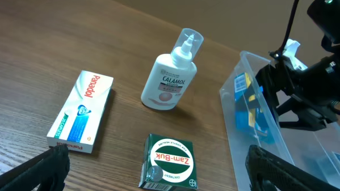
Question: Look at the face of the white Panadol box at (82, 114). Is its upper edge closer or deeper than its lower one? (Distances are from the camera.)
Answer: deeper

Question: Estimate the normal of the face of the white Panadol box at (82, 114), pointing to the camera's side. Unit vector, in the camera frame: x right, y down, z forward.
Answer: x=0.34, y=-0.65, z=-0.69

